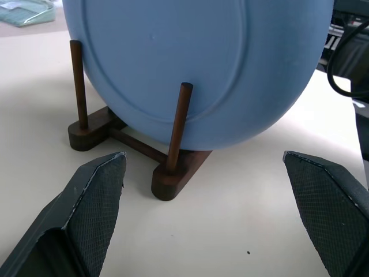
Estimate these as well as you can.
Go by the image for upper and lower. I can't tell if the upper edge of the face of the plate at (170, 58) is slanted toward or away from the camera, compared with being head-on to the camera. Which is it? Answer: toward
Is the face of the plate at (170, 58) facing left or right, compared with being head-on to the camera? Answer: left
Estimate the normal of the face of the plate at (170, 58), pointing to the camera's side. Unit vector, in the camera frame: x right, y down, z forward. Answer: x=-0.48, y=0.49, z=-0.73
